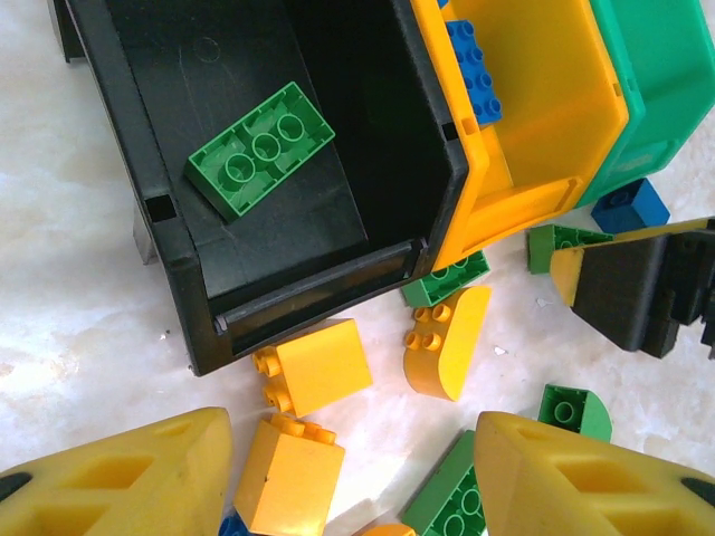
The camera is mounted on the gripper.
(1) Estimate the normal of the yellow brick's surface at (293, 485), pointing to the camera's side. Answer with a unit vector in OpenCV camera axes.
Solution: x=0.47, y=-0.12, z=-0.88
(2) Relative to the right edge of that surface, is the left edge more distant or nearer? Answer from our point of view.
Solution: nearer
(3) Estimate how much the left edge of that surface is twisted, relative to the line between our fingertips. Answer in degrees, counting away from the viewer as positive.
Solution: -27
